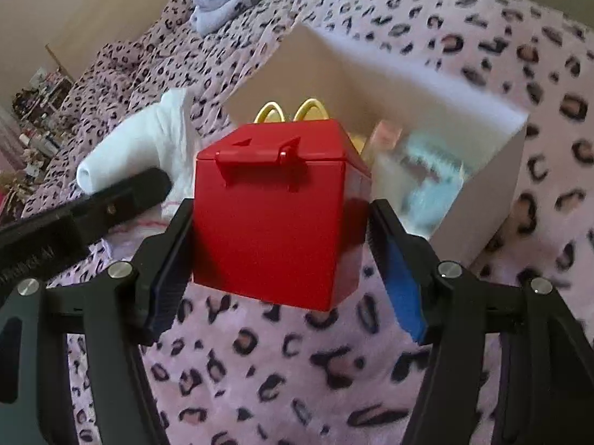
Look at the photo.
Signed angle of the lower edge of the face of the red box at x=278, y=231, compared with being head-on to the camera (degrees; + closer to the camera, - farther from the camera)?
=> -11
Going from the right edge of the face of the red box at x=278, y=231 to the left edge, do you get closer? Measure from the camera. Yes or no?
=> No
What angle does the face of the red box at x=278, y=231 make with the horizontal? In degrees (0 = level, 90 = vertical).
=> 36 degrees
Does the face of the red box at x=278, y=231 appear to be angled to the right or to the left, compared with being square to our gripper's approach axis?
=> To the left
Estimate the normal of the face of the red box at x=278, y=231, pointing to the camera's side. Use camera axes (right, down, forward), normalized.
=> x=-0.34, y=0.15, z=-0.93
